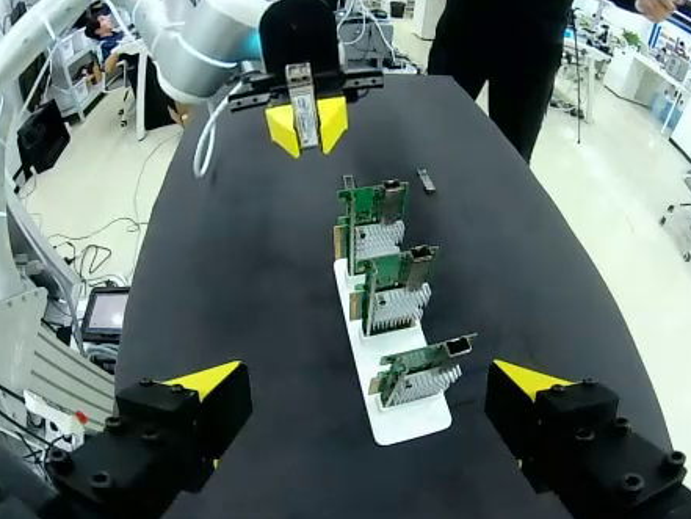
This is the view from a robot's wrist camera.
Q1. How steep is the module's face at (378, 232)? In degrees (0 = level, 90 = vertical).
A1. 85°

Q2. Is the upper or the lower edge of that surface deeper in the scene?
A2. the lower edge

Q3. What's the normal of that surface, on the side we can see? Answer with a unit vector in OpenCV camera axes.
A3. x=0.03, y=0.75, z=-0.66

